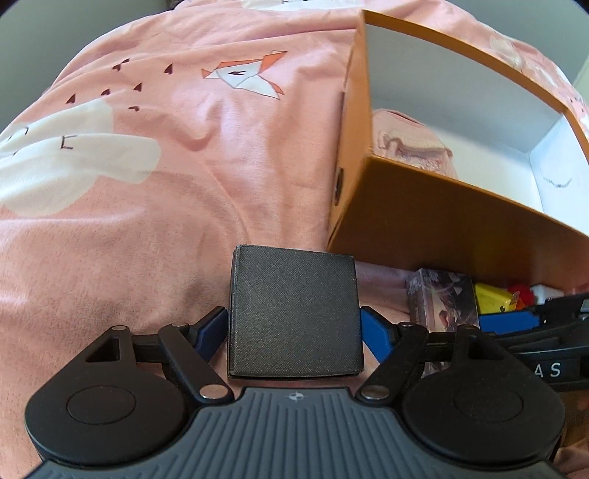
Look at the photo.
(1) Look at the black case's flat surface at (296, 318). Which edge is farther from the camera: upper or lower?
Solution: Upper.
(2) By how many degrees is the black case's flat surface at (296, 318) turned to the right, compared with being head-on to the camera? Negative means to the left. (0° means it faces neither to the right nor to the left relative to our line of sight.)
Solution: 11
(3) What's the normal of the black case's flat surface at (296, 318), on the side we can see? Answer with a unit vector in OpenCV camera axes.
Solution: x=0.17, y=-0.49, z=-0.85
